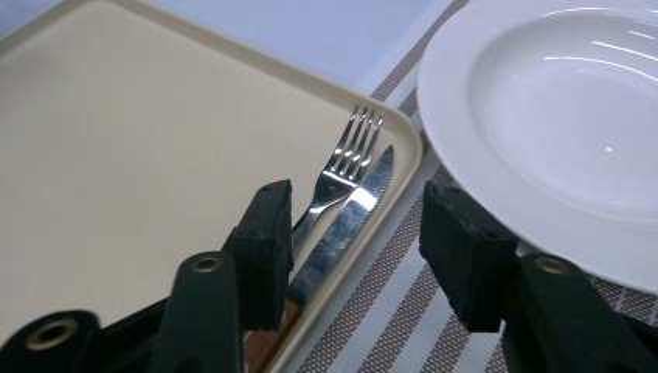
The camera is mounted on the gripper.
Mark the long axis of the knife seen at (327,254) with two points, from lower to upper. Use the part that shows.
(251,372) and (394,148)
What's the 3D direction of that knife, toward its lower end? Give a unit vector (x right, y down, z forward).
(-0.52, 0.73, -0.44)
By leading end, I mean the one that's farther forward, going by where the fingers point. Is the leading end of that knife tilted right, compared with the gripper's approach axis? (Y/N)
Y
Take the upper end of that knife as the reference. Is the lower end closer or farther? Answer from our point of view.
closer
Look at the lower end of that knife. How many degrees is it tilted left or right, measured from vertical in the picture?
33° left
